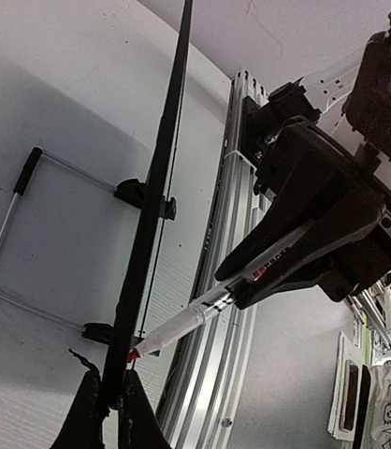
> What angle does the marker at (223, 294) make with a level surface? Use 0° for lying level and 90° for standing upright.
22°.
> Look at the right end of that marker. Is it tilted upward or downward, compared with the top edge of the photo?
Up.
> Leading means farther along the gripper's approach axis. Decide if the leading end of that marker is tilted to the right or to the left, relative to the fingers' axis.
Right.
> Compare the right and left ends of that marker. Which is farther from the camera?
Right.
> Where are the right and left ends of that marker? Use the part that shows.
(311, 219) and (128, 360)
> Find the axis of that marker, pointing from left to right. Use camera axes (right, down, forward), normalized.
[0.75, -0.48, 0.45]
